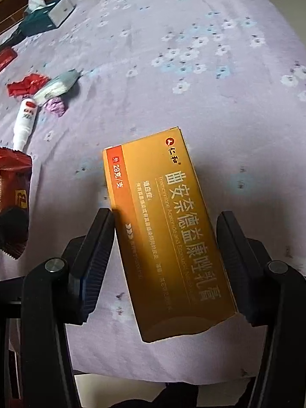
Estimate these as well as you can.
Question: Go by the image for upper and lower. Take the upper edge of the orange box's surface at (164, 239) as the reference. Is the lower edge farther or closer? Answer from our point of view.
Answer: closer

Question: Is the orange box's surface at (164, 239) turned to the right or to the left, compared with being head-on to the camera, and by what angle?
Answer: 6 degrees left

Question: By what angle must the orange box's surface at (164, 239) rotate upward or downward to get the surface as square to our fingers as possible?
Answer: turn it 44 degrees down

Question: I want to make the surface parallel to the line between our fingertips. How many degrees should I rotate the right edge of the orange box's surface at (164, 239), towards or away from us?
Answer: turn it 6 degrees away from us

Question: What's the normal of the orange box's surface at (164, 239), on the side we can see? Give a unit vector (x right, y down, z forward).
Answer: x=-0.14, y=-0.29, z=-0.95

